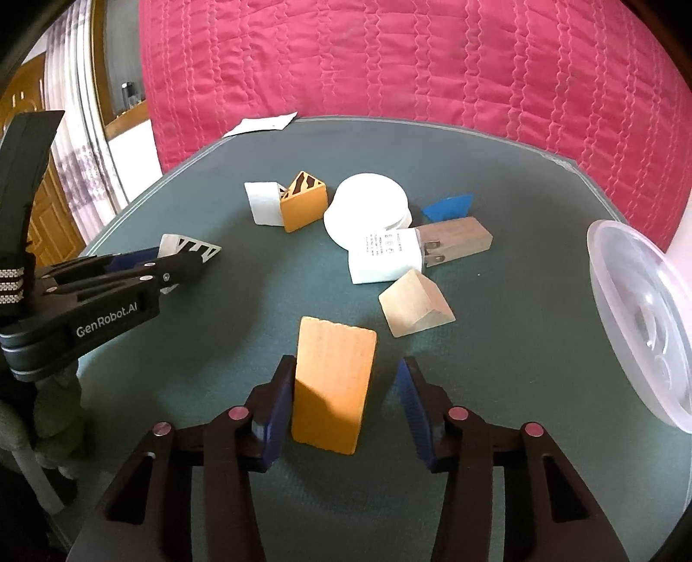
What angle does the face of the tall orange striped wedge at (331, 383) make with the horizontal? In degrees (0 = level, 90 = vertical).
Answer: 43 deg
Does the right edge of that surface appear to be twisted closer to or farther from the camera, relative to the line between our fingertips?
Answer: closer
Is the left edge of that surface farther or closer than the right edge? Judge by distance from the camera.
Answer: farther
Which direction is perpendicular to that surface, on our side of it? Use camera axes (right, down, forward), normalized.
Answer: x=-0.16, y=0.01, z=-0.99
